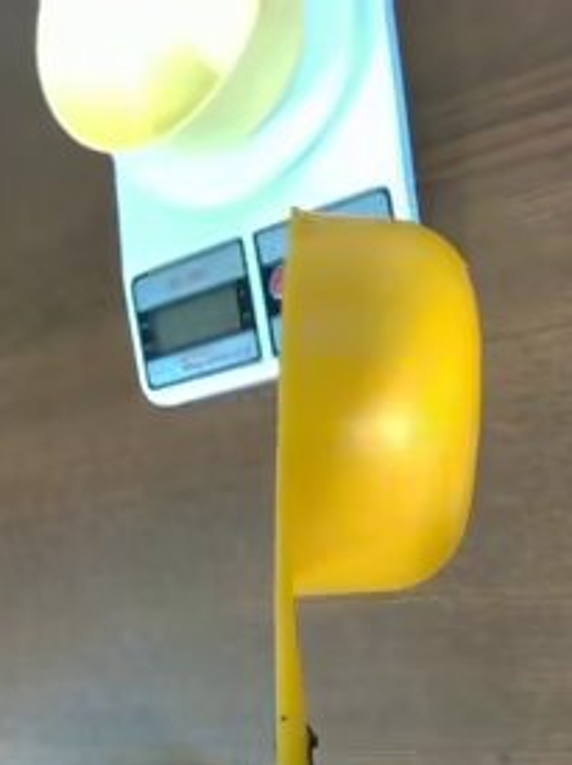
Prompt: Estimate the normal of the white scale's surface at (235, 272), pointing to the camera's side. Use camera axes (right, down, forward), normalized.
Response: [-0.55, -0.03, -0.84]

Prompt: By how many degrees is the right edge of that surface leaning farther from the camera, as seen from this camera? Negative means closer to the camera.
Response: -37

